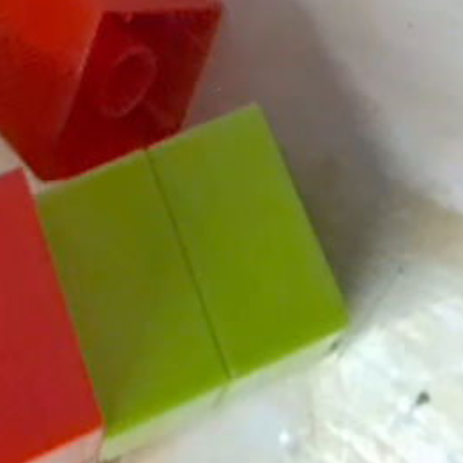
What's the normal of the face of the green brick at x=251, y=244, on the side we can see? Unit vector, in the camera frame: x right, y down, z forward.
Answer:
x=0.35, y=-0.31, z=-0.89
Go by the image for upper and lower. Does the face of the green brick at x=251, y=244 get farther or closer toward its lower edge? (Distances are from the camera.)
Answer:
closer
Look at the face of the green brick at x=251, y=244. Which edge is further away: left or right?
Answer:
the right edge
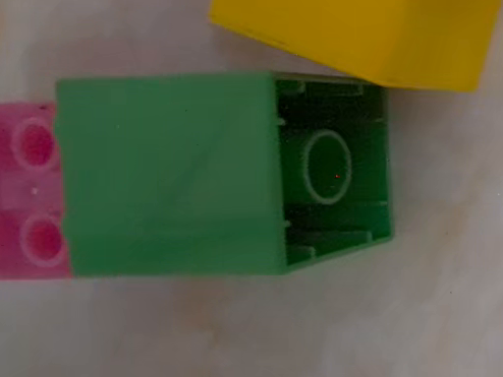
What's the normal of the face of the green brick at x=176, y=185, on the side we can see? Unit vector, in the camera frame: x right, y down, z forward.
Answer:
x=-0.64, y=0.10, z=-0.76
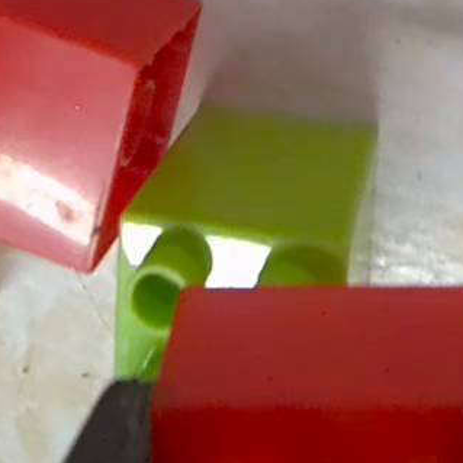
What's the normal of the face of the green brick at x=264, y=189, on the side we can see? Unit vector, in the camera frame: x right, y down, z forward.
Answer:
x=0.08, y=-0.87, z=-0.48
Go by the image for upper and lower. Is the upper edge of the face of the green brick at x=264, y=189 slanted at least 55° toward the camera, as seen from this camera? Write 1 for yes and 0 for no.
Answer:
0
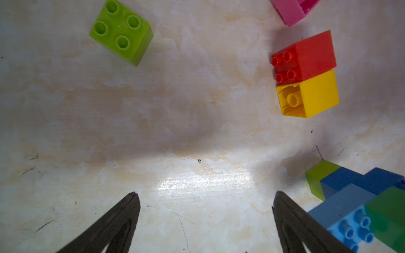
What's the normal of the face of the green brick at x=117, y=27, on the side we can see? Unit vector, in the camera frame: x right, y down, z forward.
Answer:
x=0.22, y=0.18, z=-0.96
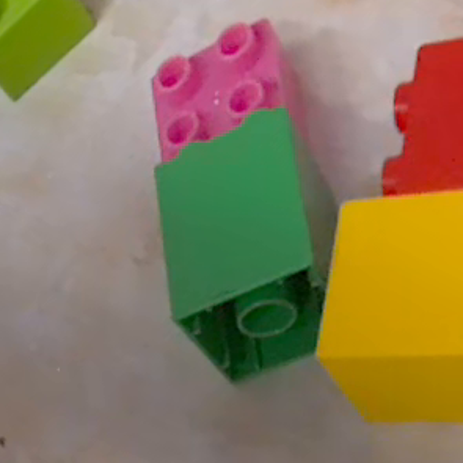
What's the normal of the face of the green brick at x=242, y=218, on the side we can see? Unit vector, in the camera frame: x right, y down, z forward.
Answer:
x=-0.40, y=-0.52, z=-0.76
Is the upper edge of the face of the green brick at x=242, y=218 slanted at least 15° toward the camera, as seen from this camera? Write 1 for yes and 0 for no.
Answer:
0
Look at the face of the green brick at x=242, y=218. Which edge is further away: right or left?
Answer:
the left edge
